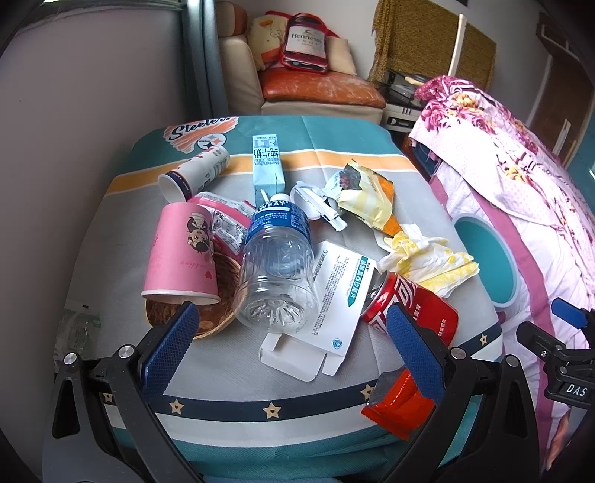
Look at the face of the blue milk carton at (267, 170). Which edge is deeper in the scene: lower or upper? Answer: The upper edge.
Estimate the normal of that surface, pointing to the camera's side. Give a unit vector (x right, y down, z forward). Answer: x=0.07, y=-0.51, z=-0.86
